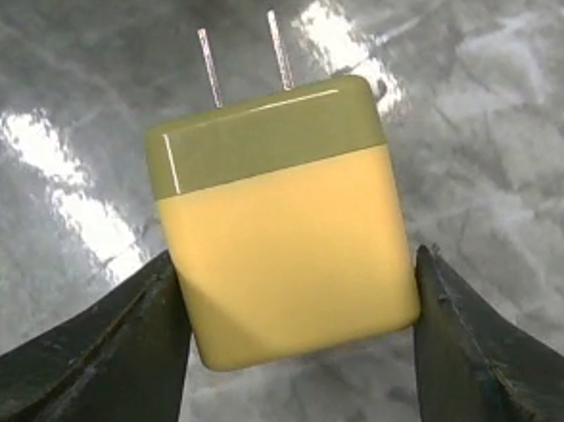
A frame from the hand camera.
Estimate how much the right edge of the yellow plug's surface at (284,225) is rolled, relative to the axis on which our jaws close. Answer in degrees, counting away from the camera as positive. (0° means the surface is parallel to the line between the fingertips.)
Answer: -1
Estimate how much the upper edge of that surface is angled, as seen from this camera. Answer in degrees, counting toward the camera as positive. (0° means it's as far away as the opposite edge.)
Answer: 6
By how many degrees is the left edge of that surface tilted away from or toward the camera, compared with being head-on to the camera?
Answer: 5° away
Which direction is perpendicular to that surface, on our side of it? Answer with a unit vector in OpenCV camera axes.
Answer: x=-0.09, y=0.08, z=-0.99
